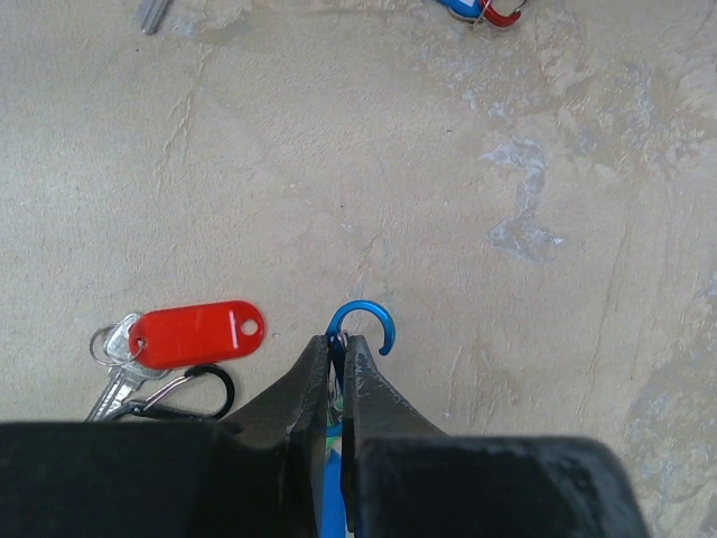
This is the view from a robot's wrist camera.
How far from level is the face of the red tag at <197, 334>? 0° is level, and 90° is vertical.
5 degrees

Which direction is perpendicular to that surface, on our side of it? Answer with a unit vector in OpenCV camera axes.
(0.27, -0.12, -0.96)

